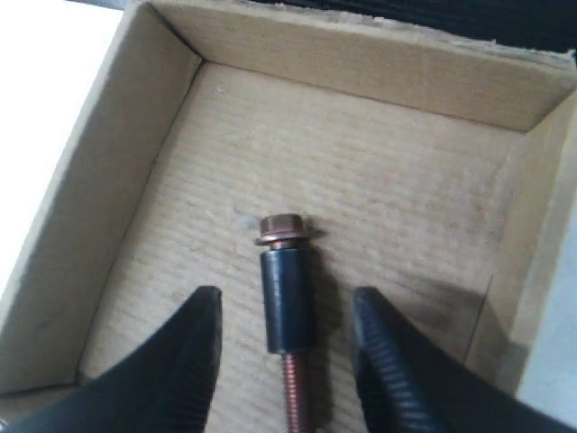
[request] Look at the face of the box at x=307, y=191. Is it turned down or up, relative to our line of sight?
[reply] Up.
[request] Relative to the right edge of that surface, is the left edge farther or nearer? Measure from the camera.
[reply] Farther.
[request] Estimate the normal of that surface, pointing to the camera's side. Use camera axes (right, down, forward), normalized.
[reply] x=-0.30, y=-0.18, z=-0.94
